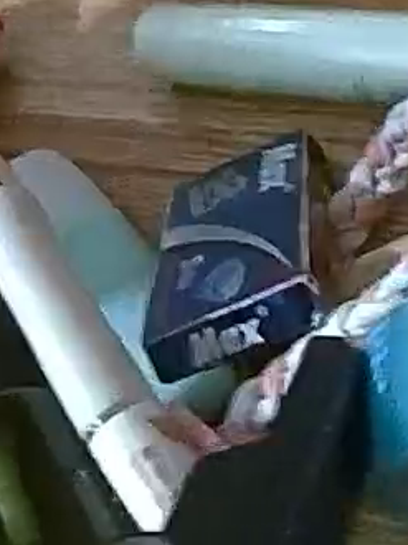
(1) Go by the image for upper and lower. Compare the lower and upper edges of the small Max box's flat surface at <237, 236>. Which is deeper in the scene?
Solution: the upper edge
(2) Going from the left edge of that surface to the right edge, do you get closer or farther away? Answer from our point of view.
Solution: closer
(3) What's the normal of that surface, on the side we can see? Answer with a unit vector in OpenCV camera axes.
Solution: (-0.47, -0.76, -0.44)
